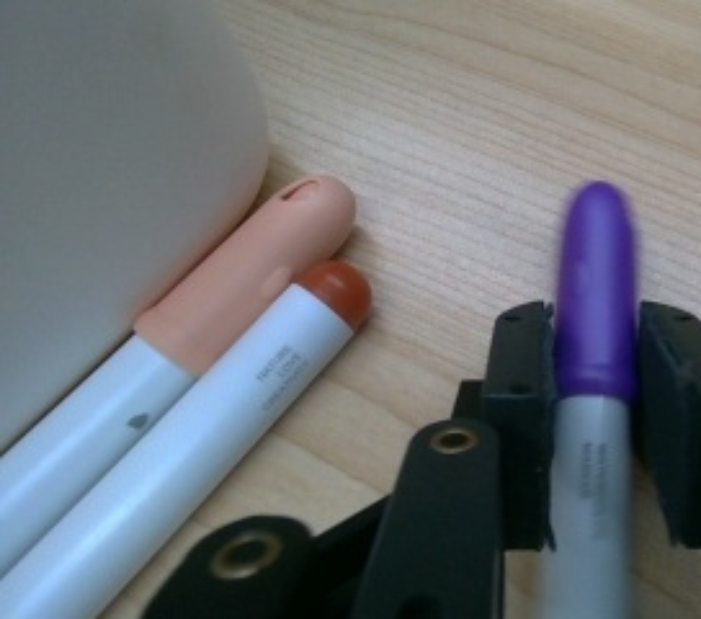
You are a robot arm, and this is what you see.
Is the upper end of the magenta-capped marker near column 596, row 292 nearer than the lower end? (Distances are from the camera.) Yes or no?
No.
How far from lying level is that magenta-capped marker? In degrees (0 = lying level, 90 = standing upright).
4 deg.
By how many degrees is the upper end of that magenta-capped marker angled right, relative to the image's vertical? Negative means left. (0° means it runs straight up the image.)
2
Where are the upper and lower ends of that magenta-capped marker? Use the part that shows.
column 600, row 184 and column 592, row 399
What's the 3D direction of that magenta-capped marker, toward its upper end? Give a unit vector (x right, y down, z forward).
[0.22, -0.89, 0.41]
